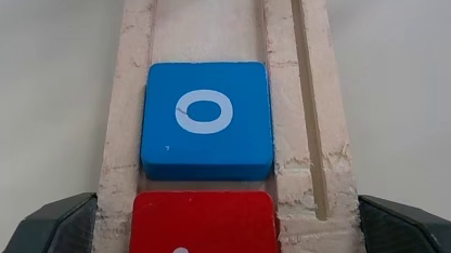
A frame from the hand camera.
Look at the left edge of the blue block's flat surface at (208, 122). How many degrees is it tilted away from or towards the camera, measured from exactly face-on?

2 deg away from the camera

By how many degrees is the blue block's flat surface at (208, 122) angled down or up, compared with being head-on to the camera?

37 deg up

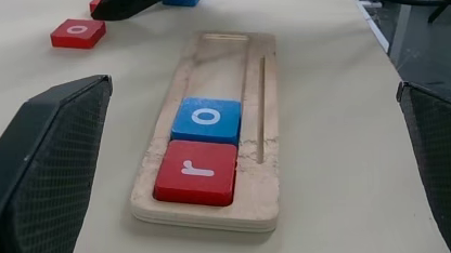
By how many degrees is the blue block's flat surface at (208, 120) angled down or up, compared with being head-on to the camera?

52 deg up

